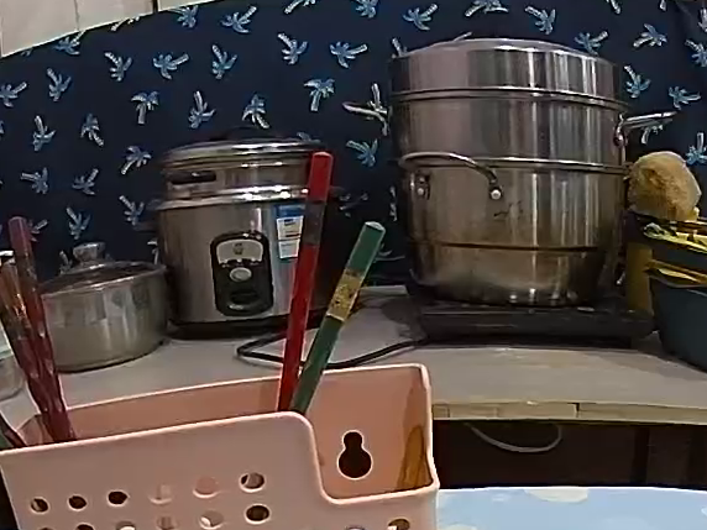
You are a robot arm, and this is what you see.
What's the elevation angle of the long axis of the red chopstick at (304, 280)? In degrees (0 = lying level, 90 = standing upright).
75 deg
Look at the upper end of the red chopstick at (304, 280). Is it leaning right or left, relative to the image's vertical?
right
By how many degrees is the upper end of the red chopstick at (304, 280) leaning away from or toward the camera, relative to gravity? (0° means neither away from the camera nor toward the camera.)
away from the camera by 3 deg
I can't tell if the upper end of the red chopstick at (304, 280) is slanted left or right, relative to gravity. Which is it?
right
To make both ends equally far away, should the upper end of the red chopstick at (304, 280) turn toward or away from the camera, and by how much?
turn it away from the camera by 4 deg
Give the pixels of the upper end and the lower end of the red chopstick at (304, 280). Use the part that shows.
(325, 151) and (284, 412)
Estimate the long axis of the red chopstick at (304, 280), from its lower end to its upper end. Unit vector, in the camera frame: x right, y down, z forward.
[0.16, -0.99, -0.05]
